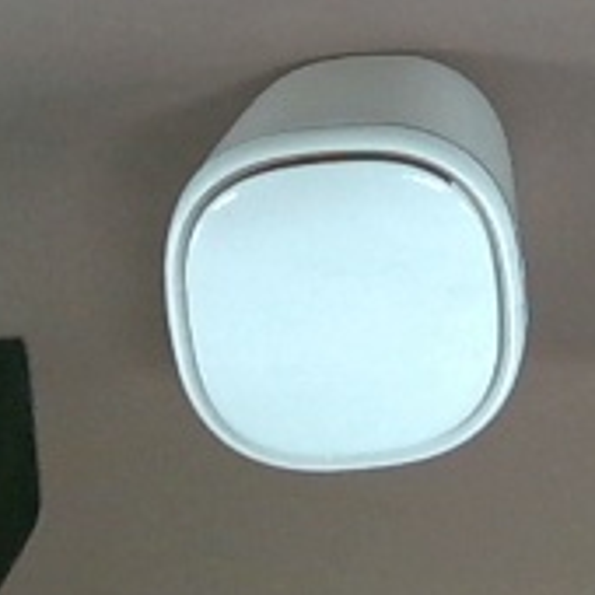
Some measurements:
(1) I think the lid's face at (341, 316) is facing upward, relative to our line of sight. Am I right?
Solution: No
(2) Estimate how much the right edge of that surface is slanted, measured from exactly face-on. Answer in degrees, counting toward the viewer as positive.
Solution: 8
